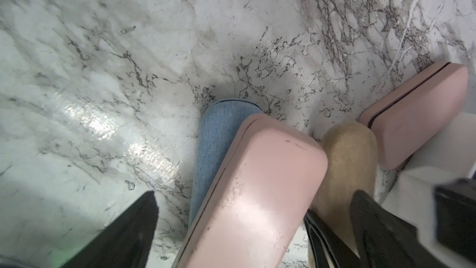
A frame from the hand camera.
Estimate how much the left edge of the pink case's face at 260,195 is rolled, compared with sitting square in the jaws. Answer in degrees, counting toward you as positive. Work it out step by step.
Normal (right, down, forward): (0.20, 0.37, -0.91)
Line between the fingertips: (1.00, 0.00, -0.05)
Result: 14

